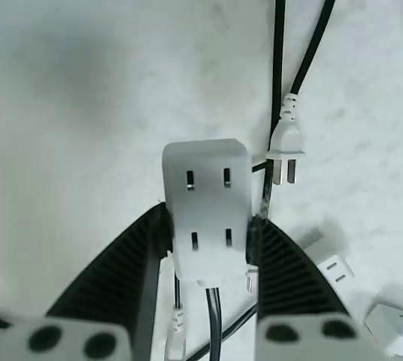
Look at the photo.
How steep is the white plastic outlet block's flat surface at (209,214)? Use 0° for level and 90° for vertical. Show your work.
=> Normal (right, down, forward): x=0.00, y=0.29, z=-0.96
Up: x=0.11, y=0.29, z=-0.95
Result: 7 degrees.
